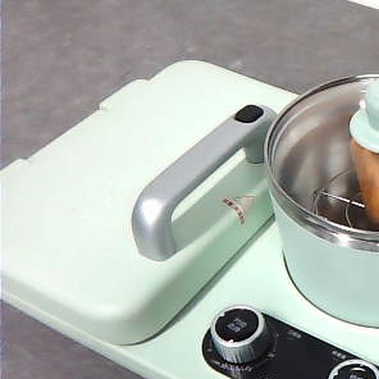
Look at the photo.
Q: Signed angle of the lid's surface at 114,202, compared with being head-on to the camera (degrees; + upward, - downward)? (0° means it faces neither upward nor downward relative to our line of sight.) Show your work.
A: Normal (right, down, forward): (-0.24, -0.73, -0.64)
Result: 48
